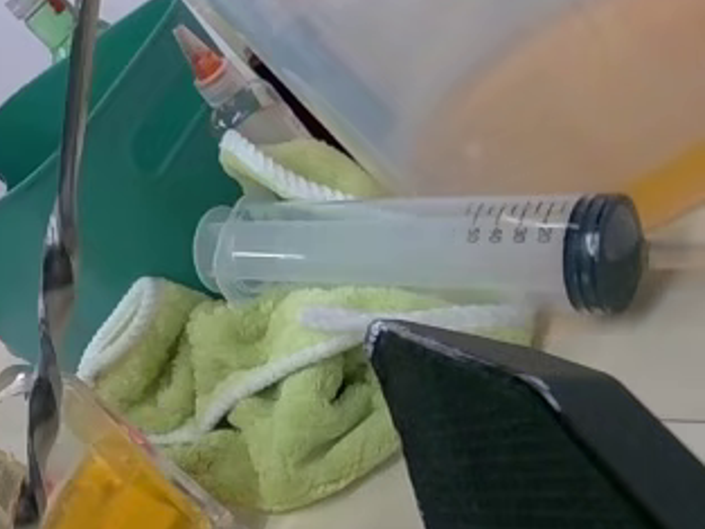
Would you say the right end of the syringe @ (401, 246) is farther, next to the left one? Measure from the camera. no
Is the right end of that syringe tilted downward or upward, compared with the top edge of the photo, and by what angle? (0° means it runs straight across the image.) 0 degrees
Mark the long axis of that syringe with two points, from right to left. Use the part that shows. (648, 245) and (196, 247)
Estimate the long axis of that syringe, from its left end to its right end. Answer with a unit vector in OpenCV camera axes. x=0.86, y=0.02, z=-0.51
